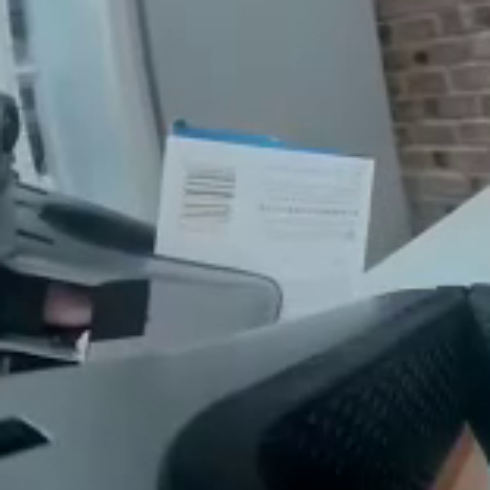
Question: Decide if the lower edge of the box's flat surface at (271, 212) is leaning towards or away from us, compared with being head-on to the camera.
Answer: away

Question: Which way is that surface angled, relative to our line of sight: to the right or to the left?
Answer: right

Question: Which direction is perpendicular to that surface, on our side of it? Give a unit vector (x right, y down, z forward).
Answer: (0.13, 0.23, -0.96)

